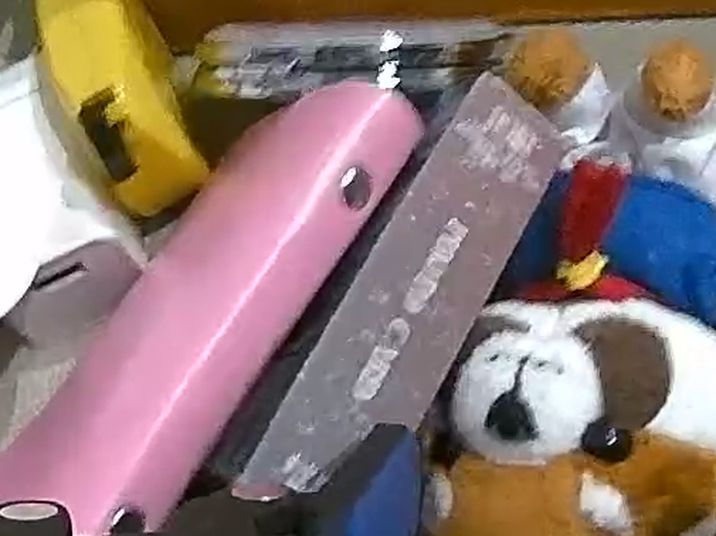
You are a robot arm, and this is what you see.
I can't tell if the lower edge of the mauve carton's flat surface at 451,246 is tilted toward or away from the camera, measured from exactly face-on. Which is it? toward
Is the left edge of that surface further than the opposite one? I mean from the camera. no
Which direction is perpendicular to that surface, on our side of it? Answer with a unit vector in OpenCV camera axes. (0.30, -0.20, -0.93)
